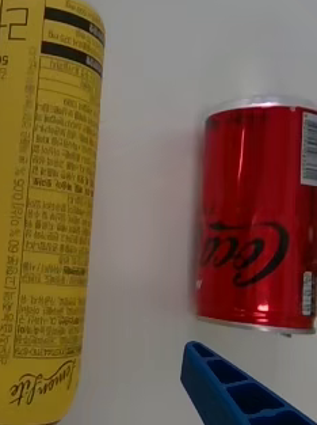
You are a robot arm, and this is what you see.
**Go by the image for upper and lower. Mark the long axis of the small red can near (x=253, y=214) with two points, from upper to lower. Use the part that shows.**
(x=258, y=98) and (x=248, y=329)

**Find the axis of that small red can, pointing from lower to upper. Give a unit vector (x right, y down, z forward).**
x=0.06, y=-0.99, z=0.09

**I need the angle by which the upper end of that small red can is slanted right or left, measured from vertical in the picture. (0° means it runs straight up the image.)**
3 degrees right

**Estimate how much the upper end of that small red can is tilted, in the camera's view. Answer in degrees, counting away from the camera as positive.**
6

